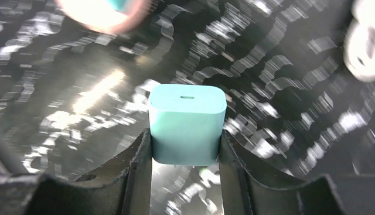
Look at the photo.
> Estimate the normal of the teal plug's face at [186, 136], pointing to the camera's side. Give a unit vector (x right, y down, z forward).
x=-0.04, y=0.58, z=-0.81
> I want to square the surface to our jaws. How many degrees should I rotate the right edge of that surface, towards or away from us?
turn it 2° away from us
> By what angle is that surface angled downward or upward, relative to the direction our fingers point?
15° upward
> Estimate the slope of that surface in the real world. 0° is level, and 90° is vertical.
34°
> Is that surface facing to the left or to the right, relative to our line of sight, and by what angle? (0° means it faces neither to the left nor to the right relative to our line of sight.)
3° to the left
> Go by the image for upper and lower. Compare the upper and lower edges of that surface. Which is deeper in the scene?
the lower edge
